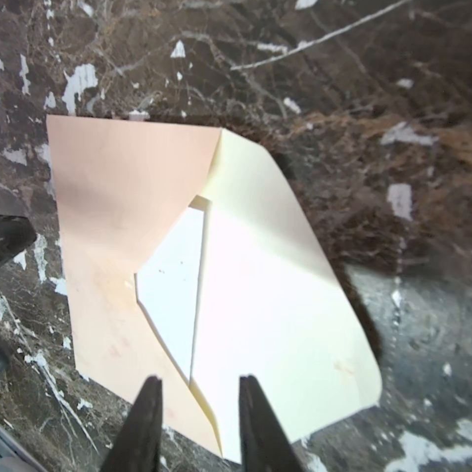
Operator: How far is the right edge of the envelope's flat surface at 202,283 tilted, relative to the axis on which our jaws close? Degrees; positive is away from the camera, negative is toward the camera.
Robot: -31
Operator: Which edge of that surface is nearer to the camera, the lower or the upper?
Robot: The upper edge.
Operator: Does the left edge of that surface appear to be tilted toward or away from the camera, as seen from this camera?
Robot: Away from the camera.
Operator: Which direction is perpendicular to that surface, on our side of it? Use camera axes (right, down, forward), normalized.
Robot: [-0.41, 0.37, -0.83]
